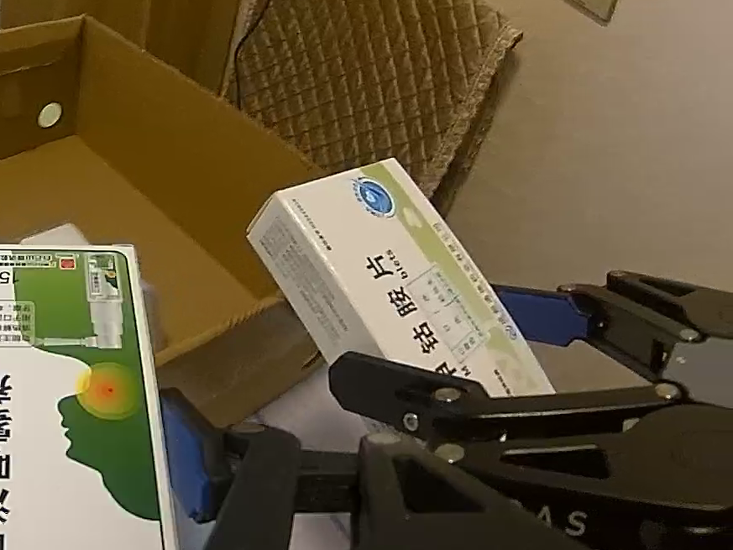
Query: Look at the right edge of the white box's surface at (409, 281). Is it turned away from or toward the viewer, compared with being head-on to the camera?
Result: Away.
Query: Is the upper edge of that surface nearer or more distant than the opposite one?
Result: More distant.
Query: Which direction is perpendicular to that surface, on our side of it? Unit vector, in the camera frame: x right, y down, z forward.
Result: [0.53, -0.52, -0.67]
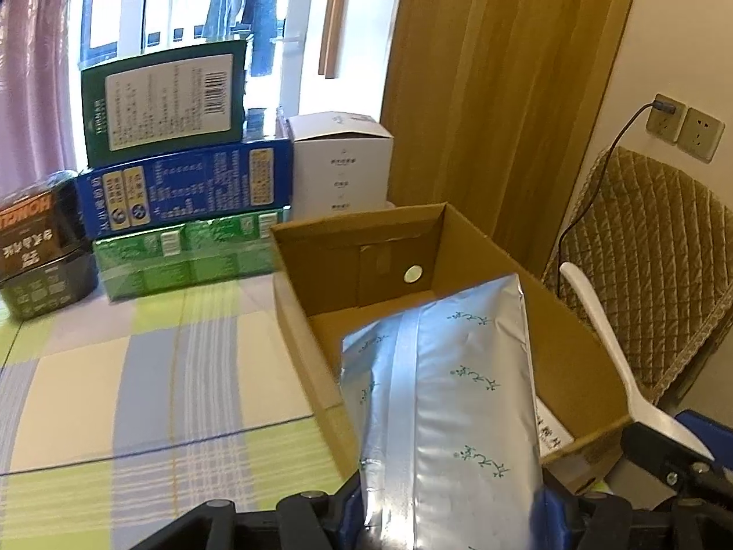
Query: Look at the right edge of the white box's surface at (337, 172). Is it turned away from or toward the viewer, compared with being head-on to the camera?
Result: Away.
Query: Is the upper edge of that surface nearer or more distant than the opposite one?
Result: Nearer.
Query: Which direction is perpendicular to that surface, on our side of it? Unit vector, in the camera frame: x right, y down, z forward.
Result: [0.30, 0.52, -0.80]
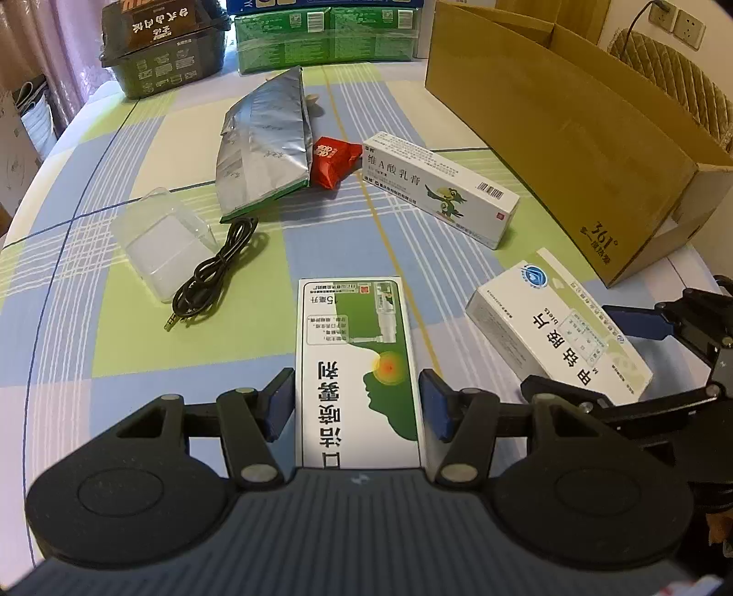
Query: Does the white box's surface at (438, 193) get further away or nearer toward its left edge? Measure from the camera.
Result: Further away.
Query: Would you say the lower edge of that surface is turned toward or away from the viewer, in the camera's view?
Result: Away.
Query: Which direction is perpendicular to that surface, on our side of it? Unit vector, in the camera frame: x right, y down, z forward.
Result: [-0.60, 0.66, -0.44]
